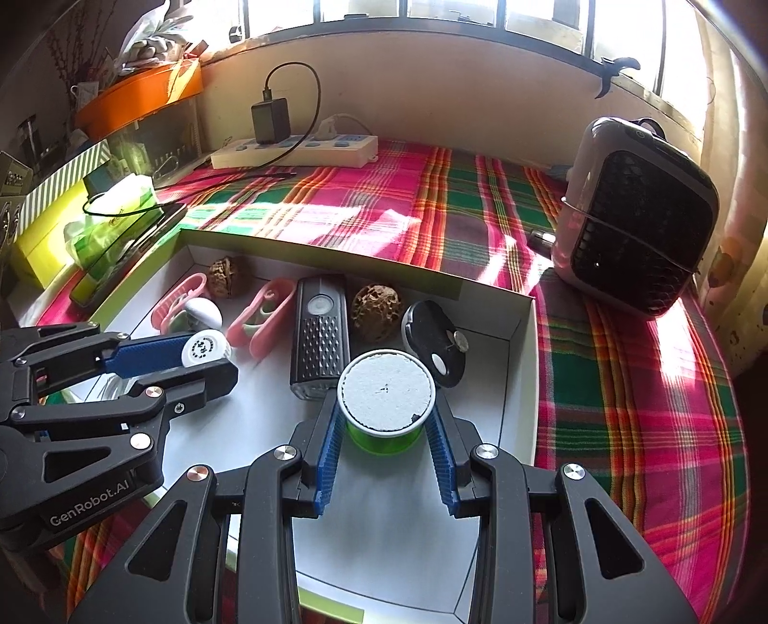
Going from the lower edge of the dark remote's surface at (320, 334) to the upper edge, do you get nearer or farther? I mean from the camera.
Farther.

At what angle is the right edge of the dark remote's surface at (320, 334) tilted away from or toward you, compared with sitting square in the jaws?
3 deg toward.

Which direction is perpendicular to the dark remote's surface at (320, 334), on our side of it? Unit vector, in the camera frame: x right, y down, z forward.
x=-0.04, y=-0.66, z=-0.75

